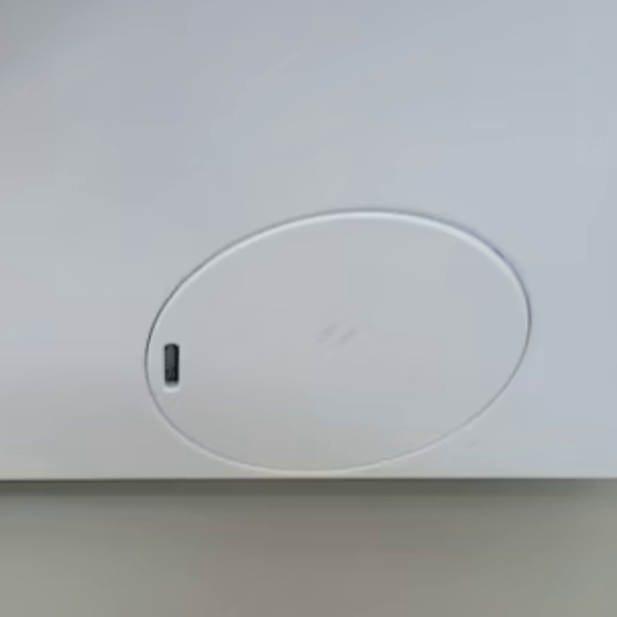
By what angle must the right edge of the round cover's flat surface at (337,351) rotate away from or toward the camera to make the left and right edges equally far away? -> Turn it 2 deg toward the camera.
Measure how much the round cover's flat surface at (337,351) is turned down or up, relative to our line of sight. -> 49 deg down.
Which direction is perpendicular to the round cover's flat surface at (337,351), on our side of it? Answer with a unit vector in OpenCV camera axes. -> [0.01, 0.72, -0.69]
